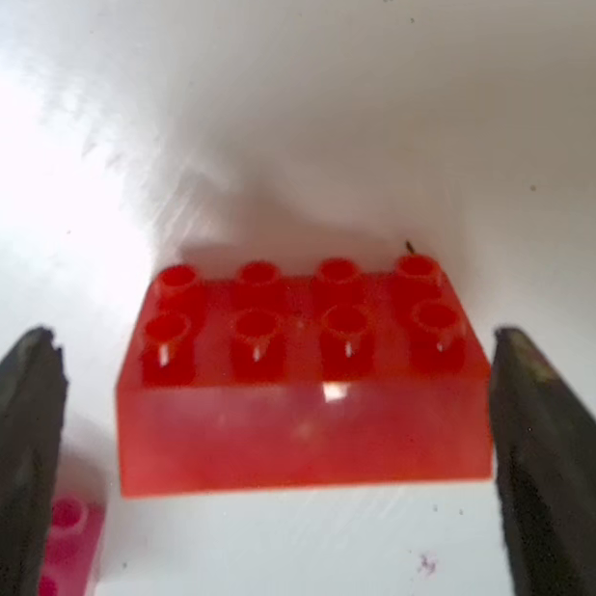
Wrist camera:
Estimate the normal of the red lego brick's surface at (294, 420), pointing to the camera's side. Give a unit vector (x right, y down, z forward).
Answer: (0.08, 0.51, -0.86)
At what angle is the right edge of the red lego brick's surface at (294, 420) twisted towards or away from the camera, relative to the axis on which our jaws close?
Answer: 3 degrees away from the camera
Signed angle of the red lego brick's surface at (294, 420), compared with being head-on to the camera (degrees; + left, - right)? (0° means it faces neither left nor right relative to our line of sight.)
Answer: -6
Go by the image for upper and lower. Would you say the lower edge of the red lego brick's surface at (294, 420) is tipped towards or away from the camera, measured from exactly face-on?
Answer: Away from the camera
